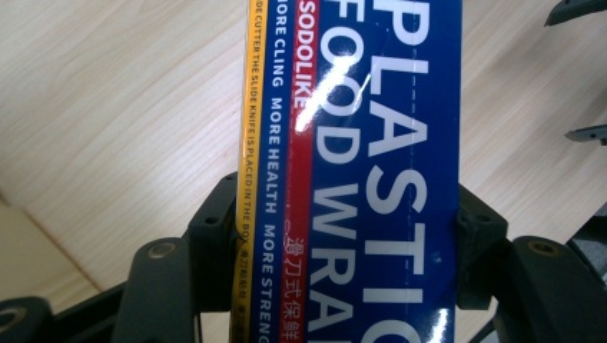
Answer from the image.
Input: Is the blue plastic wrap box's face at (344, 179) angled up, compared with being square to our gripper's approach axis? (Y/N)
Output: Y
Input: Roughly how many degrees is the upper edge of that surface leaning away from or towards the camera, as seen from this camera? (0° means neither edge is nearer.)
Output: Away from the camera by 3 deg
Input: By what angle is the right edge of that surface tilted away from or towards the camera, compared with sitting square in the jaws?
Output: Away from the camera by 1 deg
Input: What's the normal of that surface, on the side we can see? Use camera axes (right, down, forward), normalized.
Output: x=0.02, y=-0.08, z=-1.00
